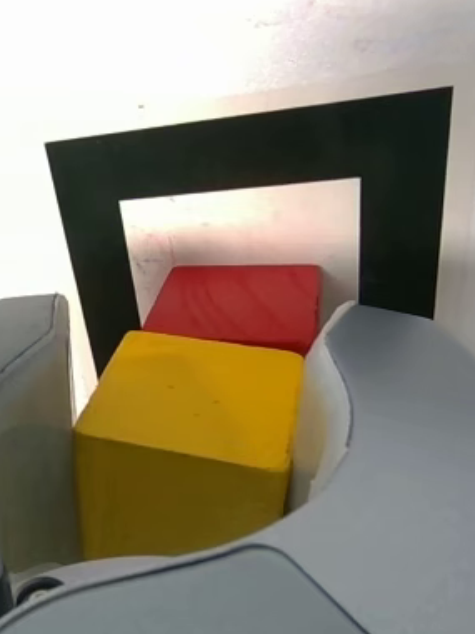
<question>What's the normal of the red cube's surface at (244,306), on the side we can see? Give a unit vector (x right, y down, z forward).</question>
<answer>x=-0.03, y=-0.88, z=-0.47</answer>
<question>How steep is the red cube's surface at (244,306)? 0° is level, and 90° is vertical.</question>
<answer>89 degrees</answer>
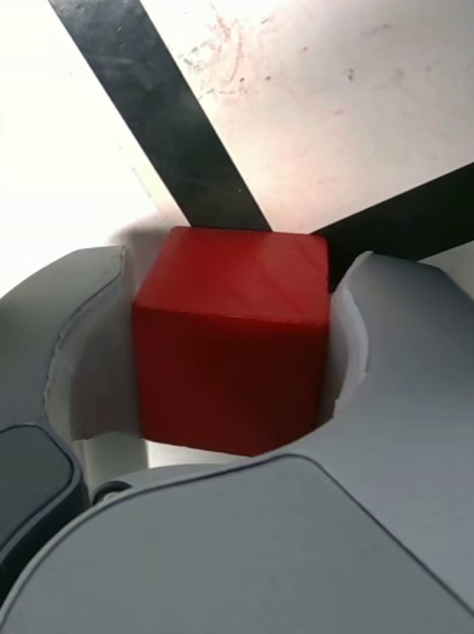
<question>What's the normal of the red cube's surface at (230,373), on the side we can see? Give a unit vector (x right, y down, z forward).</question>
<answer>x=-0.14, y=0.51, z=-0.85</answer>
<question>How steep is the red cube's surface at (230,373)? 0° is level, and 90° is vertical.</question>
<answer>3 degrees</answer>
